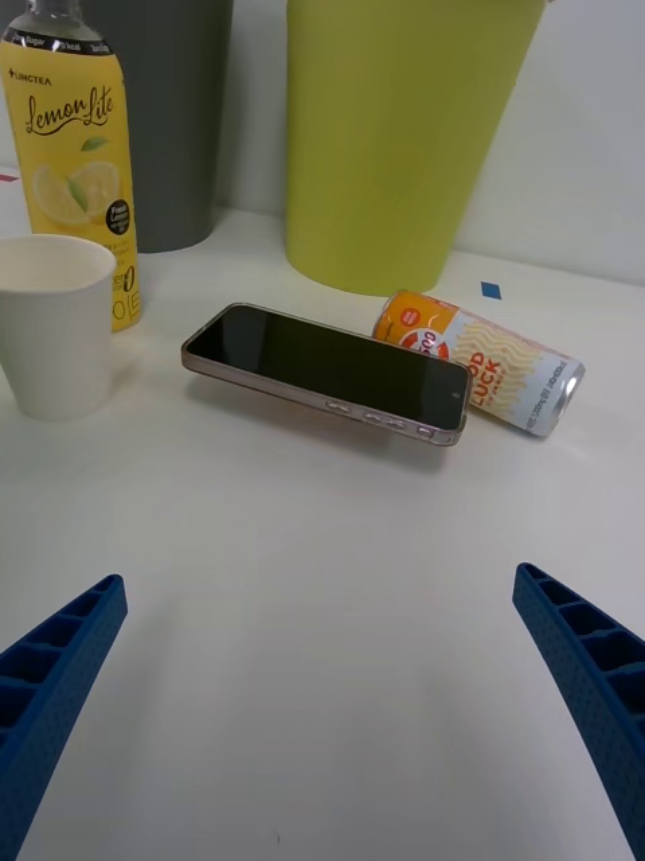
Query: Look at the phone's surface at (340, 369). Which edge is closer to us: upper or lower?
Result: lower
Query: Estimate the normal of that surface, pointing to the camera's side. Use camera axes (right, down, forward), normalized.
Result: (0.14, -0.77, -0.63)
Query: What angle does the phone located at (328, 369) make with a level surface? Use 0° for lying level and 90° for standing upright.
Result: 0°
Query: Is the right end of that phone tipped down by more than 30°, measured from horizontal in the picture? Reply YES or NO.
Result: NO
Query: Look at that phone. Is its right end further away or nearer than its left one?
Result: nearer
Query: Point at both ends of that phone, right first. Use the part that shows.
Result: (468, 411) and (187, 327)
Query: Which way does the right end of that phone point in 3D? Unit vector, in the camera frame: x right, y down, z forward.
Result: (0.94, 0.30, -0.15)
